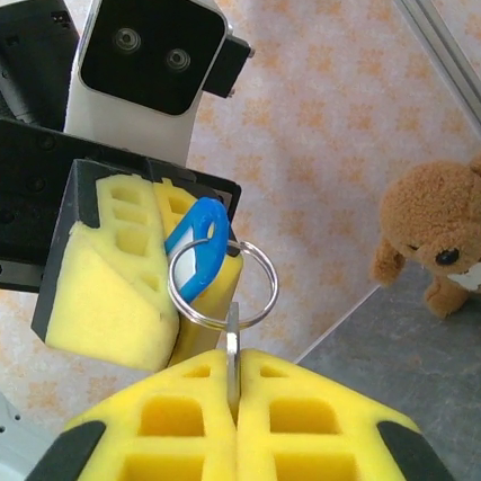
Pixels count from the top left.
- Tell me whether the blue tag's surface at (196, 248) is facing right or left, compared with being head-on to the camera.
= Left
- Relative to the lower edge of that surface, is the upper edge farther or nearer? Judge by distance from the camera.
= Farther
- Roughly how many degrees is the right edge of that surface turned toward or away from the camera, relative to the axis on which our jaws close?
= Toward the camera by 57 degrees
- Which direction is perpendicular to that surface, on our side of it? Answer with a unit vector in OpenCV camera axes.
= (-0.84, -0.16, -0.53)
